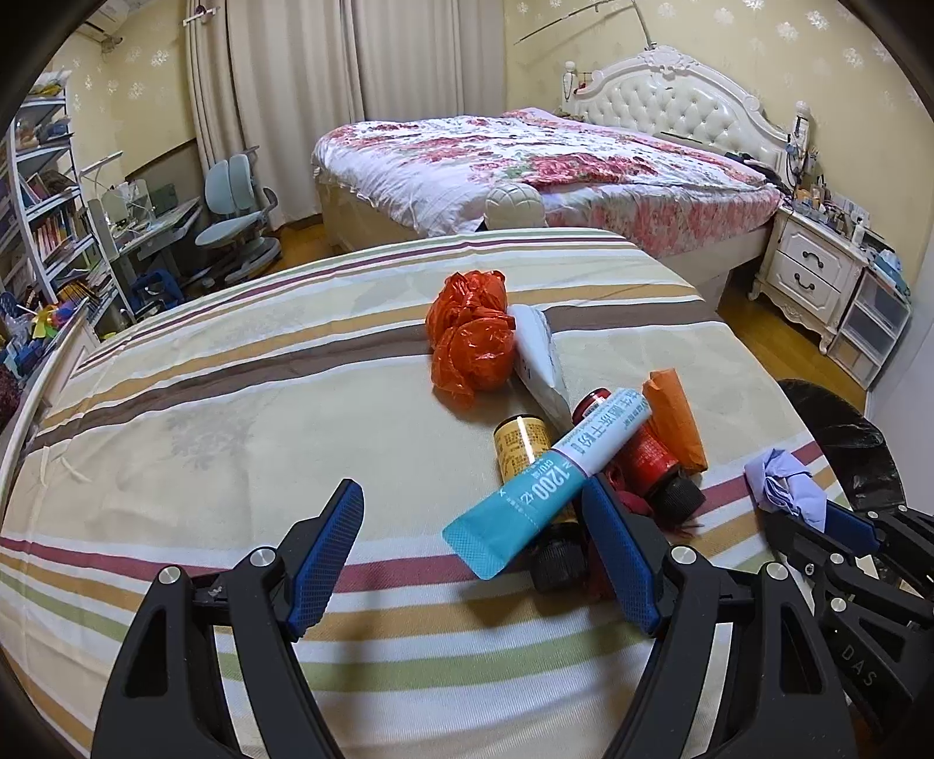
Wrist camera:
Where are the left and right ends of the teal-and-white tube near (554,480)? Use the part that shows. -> (461,561) and (640,392)
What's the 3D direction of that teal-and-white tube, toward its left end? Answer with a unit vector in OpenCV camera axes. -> (-0.76, 0.54, -0.36)
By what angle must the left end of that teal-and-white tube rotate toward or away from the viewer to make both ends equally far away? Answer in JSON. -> {"turn": "away", "degrees": 24}
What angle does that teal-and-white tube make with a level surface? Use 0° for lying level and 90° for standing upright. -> 5 degrees
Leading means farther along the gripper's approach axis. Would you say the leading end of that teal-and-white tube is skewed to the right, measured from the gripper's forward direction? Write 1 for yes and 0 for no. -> 1
